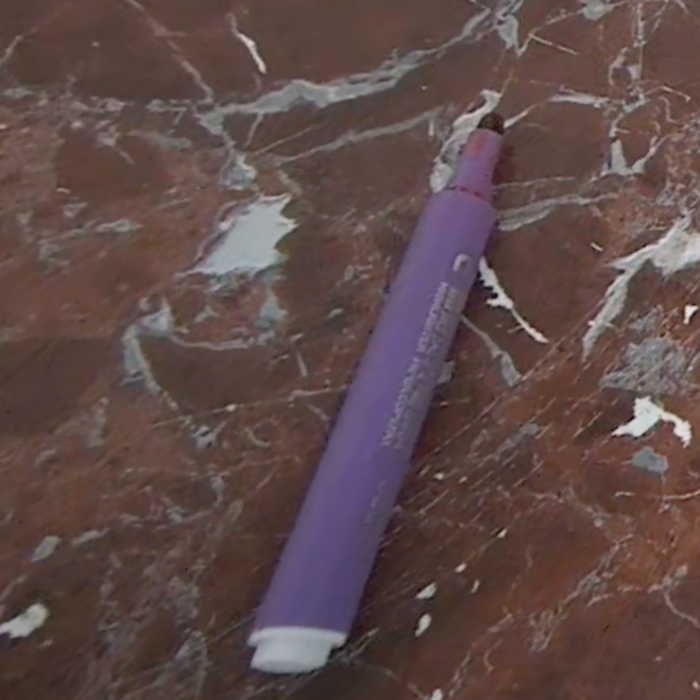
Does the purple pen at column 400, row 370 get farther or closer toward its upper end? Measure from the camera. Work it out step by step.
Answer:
Ends: upper column 498, row 118; lower column 282, row 673
Axis, lower to upper (right, down, forward): (0.27, -0.91, 0.32)
Result: Farther
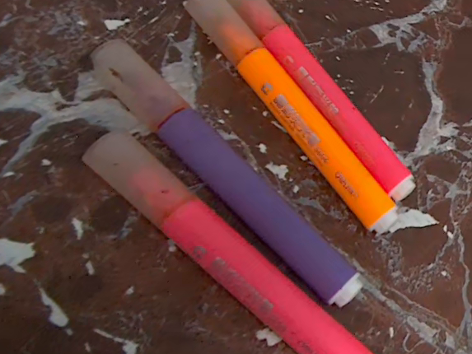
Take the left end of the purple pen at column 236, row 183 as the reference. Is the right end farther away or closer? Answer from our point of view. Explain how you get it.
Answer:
Ends: right column 353, row 299; left column 99, row 47
Axis, left to right (right, down, forward): (0.65, 0.73, -0.23)
Result: Closer
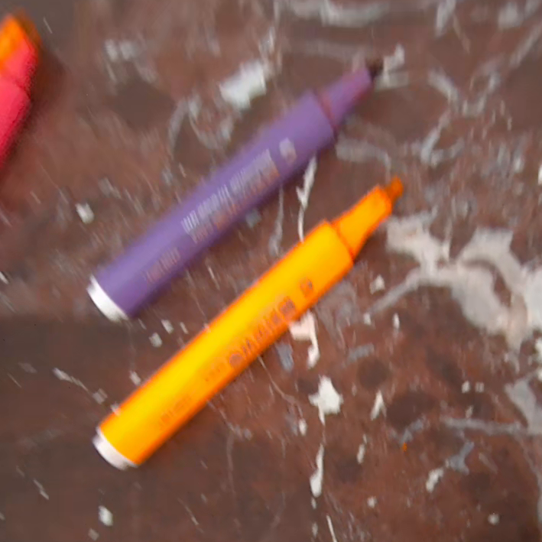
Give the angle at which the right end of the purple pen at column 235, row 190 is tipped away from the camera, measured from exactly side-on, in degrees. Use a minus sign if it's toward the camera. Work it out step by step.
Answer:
Ends: right column 380, row 63; left column 99, row 309
Axis, left to right (right, down, forward): (0.78, -0.62, 0.02)
Result: 3
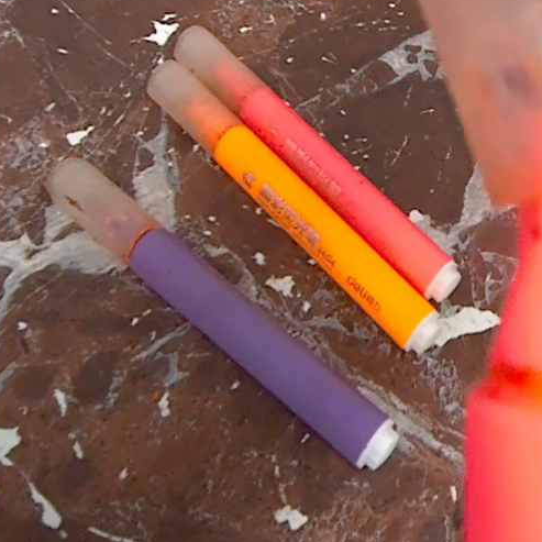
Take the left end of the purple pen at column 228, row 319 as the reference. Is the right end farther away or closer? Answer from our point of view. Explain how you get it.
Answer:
Ends: right column 387, row 457; left column 53, row 168
Axis, left to right (right, down, forward): (0.72, 0.61, -0.32)
Result: Closer
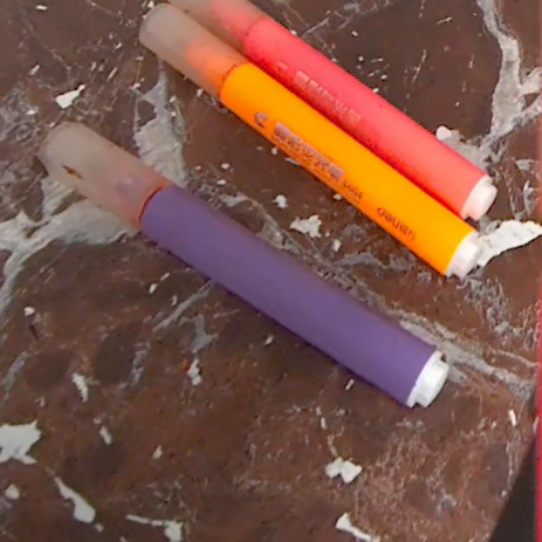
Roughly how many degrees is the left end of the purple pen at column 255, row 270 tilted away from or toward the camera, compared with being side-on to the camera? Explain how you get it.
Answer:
Ends: left column 50, row 134; right column 439, row 392
Axis, right to left (right, down, forward): (-0.79, -0.54, 0.30)
Result: Away by 19 deg
